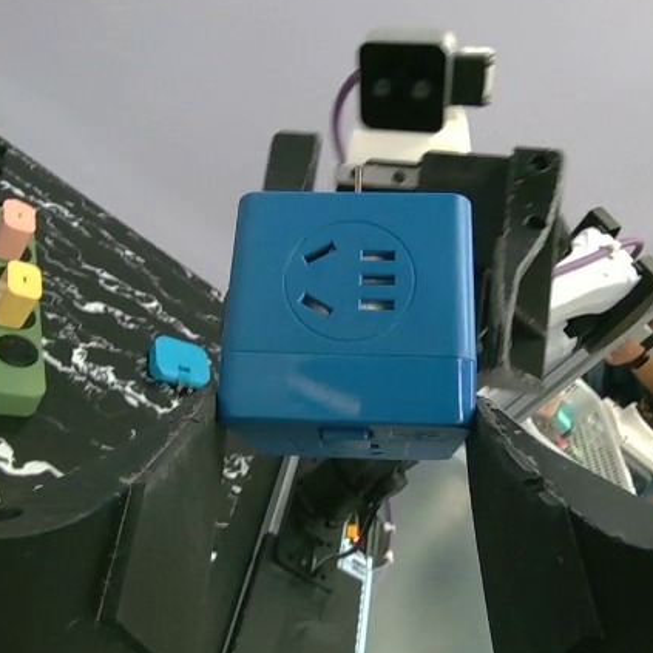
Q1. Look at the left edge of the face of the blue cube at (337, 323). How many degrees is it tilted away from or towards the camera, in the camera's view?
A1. away by 5 deg

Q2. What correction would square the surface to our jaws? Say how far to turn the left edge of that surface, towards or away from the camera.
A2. turn it towards the camera by 4 deg

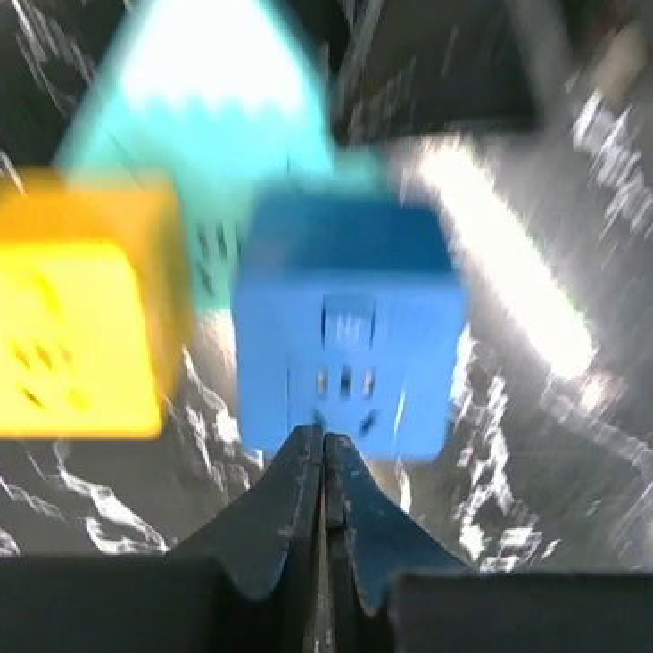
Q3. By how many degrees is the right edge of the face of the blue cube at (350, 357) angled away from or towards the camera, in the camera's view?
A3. towards by 3 deg

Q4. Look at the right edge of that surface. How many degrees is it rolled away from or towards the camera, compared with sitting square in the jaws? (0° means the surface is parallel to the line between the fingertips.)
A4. towards by 4 deg

